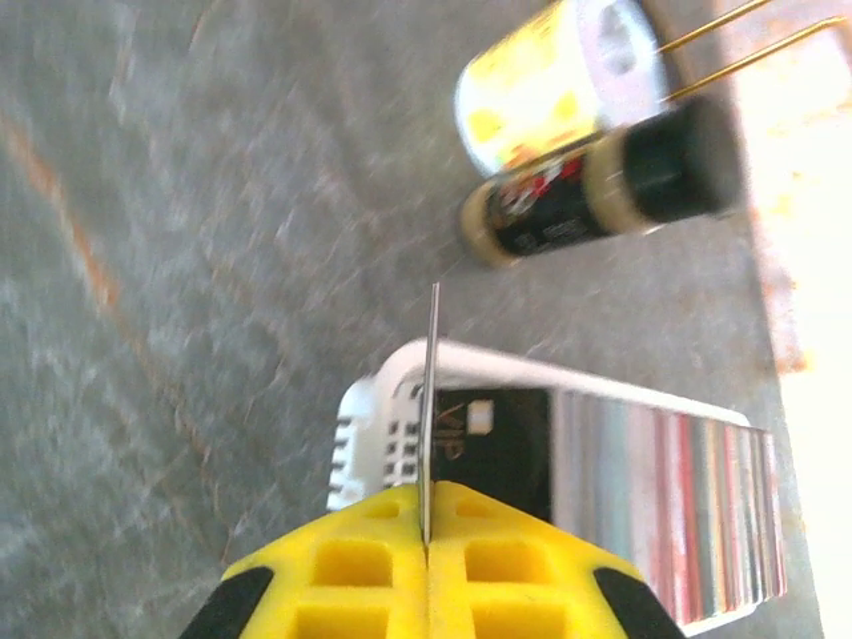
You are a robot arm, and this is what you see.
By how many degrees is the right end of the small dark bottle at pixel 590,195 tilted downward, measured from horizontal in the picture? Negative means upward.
-18

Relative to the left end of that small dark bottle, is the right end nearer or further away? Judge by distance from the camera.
nearer

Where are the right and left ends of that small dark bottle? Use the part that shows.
739,147 and 464,236

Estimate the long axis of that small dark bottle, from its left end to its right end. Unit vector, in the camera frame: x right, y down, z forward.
(0.64, -0.11, -0.76)

